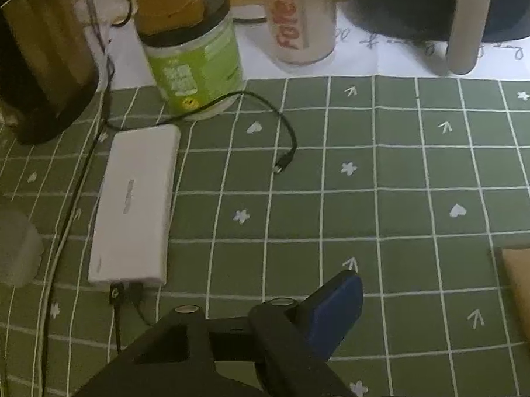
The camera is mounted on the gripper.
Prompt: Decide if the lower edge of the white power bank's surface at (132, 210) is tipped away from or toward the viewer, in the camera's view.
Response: toward the viewer

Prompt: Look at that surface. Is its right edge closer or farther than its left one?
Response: closer

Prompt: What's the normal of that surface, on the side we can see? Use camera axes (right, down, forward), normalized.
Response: (-0.18, -0.52, -0.84)

